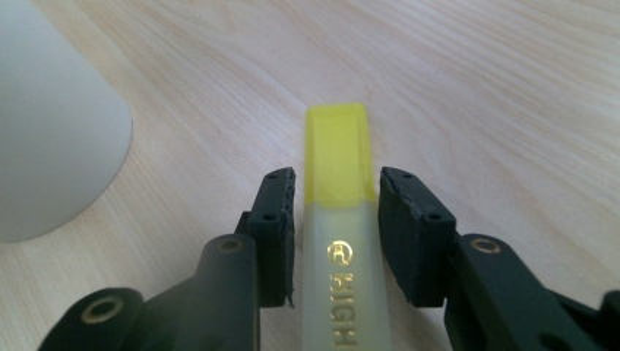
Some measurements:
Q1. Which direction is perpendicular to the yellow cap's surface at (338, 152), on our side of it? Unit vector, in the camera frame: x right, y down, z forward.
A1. (-0.08, -0.53, -0.84)

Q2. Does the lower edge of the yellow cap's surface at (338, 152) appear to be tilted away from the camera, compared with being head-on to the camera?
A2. No.

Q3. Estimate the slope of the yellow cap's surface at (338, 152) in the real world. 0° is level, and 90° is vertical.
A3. 6°.

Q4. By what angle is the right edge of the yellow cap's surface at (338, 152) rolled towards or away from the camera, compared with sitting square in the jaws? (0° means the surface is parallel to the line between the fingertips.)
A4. 5° towards the camera.

